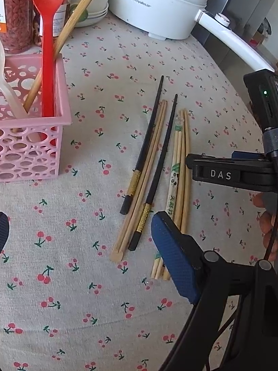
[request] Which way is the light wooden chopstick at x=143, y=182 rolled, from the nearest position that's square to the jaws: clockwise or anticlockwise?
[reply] clockwise
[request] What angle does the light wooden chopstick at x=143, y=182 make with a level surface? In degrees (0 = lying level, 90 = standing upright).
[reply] 0°
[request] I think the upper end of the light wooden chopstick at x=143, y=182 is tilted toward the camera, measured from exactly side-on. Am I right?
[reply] no
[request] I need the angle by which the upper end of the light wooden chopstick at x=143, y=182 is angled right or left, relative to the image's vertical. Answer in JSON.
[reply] {"direction": "right", "degrees": 17}
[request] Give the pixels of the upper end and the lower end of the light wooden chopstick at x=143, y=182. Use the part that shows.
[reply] x=164, y=100 and x=114, y=262
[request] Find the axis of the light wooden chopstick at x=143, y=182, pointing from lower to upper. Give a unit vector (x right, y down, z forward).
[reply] x=0.27, y=-0.85, z=0.46
